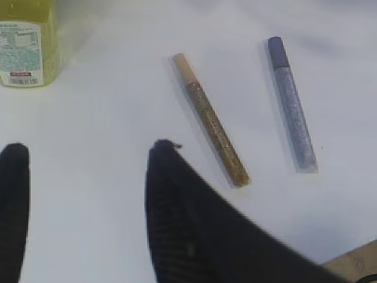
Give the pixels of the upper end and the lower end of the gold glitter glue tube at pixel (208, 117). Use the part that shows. (176, 55) and (243, 185)
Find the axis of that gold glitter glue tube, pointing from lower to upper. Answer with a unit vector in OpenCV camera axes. x=-0.40, y=-0.90, z=0.18
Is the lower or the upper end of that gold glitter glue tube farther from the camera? The upper end.
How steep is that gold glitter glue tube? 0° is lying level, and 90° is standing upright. 1°.
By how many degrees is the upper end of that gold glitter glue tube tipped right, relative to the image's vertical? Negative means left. -27
